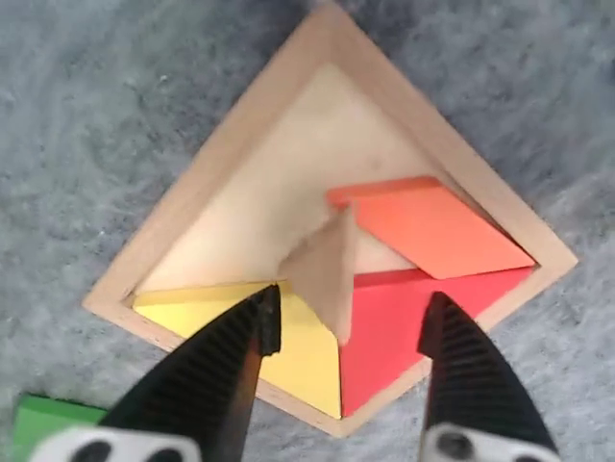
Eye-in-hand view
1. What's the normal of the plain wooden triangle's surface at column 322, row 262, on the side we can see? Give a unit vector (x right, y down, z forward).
x=-0.75, y=-0.34, z=-0.58
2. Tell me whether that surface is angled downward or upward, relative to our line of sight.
upward
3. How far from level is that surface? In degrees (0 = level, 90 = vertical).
75°
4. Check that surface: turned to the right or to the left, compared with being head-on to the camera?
to the left
